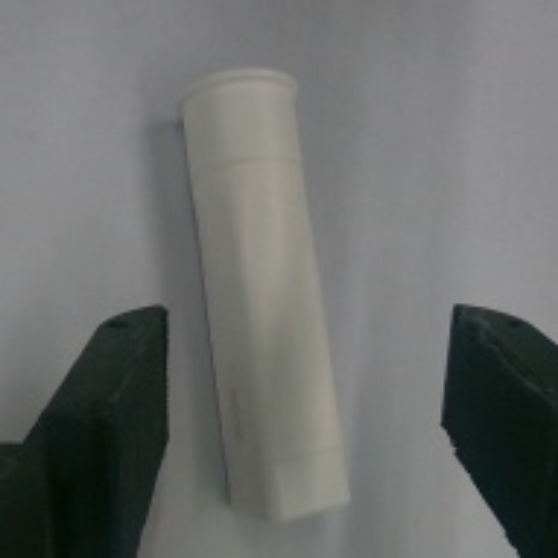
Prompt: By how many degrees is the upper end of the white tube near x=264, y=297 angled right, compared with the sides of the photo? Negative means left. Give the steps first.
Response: Ends: upper x=234, y=70; lower x=293, y=519
Result: -7

